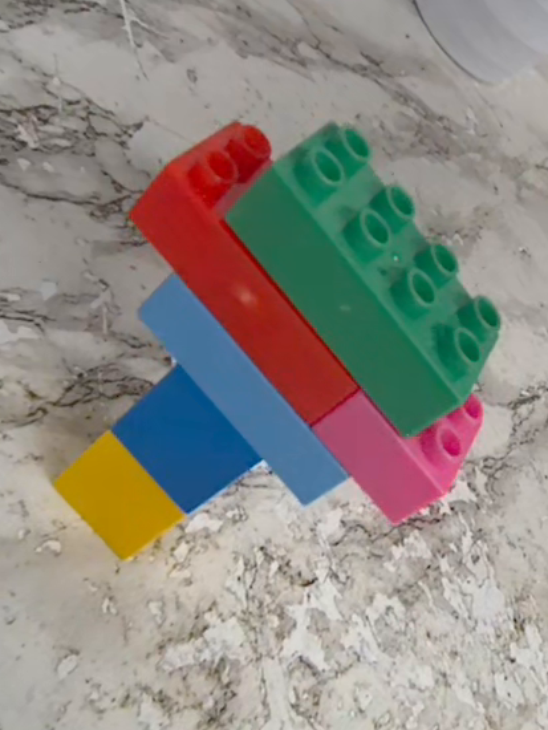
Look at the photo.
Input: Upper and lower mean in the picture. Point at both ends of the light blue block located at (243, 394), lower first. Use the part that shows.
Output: (330, 495) and (154, 291)
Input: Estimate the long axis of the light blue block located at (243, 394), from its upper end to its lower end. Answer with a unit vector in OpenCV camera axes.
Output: x=0.66, y=0.74, z=0.13
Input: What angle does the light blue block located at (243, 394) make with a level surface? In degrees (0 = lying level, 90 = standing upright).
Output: 2°.
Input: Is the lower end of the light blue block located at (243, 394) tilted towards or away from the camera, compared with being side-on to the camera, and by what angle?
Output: Away by 8°.
